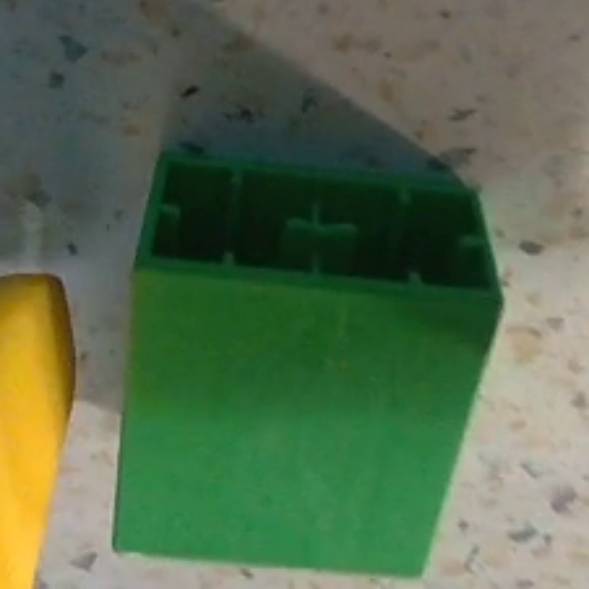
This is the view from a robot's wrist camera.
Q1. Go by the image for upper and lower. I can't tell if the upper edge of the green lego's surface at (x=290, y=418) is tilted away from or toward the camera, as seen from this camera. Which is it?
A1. toward

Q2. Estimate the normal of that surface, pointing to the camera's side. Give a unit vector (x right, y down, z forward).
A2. x=-0.02, y=0.68, z=-0.73

